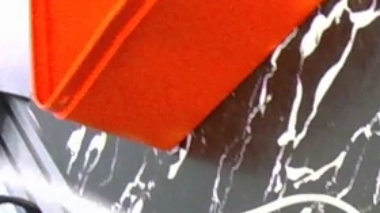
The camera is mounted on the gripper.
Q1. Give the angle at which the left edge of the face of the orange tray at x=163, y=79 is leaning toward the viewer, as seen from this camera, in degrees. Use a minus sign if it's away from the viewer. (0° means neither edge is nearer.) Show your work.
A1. Normal (right, down, forward): [0.00, 0.79, -0.61]
Result: -2

